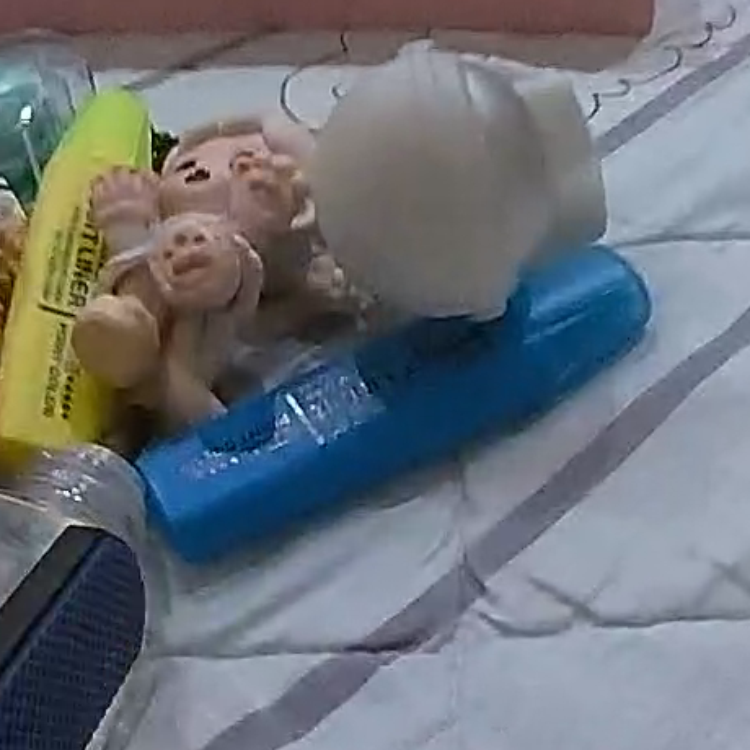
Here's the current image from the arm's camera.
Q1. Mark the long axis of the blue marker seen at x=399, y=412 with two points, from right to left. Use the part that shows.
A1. x=651, y=295 and x=147, y=524

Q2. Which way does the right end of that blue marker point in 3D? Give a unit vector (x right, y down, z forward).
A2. (0.89, -0.39, 0.23)

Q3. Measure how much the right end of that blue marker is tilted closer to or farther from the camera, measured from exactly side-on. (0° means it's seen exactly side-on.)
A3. 15° farther from the camera.

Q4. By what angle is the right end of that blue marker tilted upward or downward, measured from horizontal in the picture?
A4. 25° upward.

